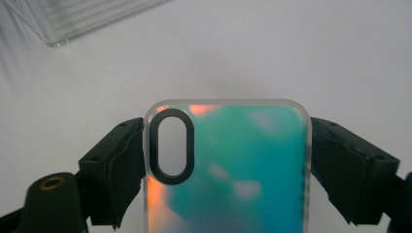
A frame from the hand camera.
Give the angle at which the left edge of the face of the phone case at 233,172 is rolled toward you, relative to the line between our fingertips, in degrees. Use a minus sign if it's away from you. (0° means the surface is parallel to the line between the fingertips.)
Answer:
-2
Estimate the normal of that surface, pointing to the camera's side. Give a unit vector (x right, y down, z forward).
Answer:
(-0.02, 0.07, -1.00)
